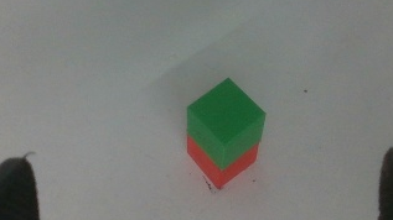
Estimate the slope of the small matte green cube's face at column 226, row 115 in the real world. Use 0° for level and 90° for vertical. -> 2°.
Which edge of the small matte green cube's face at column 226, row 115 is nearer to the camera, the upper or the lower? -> The lower edge.
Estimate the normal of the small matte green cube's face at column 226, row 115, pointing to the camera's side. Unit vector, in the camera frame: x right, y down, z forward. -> x=-0.02, y=-0.47, z=-0.88
